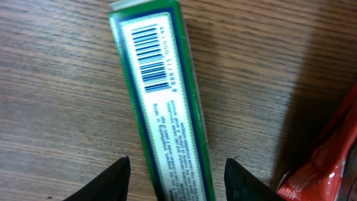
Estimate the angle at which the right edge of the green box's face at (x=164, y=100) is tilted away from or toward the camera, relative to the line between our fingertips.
1 degree away.
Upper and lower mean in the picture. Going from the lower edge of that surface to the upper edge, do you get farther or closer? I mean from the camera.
Closer.
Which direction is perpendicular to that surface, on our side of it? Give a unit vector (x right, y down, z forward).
x=0.02, y=0.21, z=-0.98
